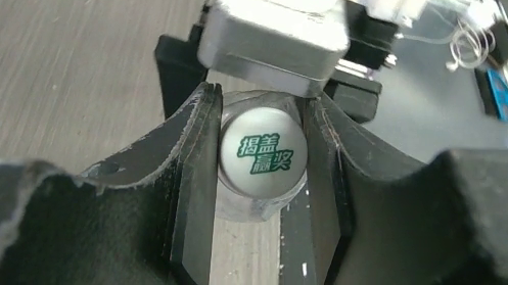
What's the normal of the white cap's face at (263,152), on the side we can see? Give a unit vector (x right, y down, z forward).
[0.16, 0.03, -0.99]

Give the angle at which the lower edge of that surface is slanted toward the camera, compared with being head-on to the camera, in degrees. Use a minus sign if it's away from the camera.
-3

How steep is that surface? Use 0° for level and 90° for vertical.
25 deg

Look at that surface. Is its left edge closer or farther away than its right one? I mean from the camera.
closer

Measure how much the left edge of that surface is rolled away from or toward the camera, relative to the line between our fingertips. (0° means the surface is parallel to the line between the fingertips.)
toward the camera by 11 deg

